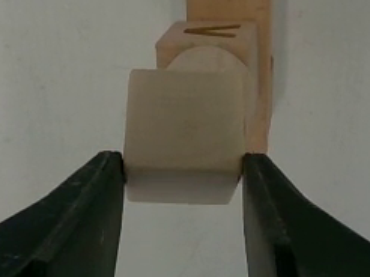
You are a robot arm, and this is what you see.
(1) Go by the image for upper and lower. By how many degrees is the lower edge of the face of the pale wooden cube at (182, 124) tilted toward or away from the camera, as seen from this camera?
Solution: 22° toward the camera
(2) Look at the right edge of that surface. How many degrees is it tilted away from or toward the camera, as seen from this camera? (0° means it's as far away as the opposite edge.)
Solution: 1° away from the camera
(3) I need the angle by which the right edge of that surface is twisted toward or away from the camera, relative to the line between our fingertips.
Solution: 2° away from the camera
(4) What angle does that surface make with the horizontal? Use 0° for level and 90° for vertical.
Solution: 48°
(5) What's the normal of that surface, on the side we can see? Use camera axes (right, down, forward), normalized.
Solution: [0.02, -0.36, -0.93]
